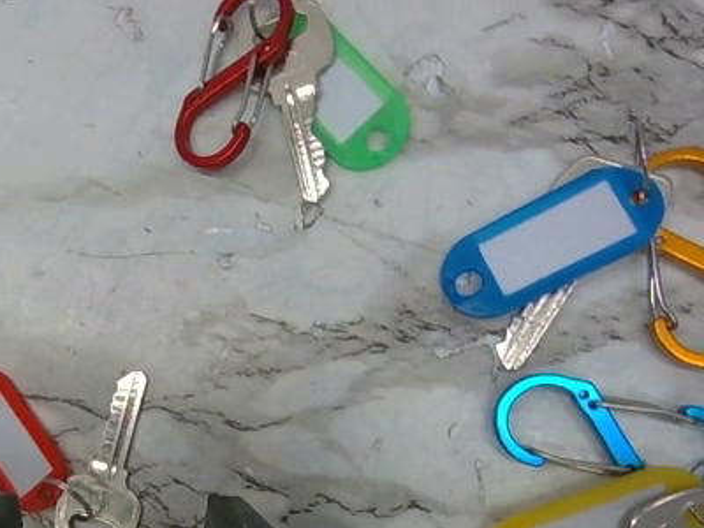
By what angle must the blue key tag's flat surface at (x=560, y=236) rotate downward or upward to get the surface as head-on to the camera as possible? Turn it 18° downward
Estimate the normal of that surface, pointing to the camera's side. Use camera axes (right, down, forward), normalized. [-0.19, -0.29, -0.94]
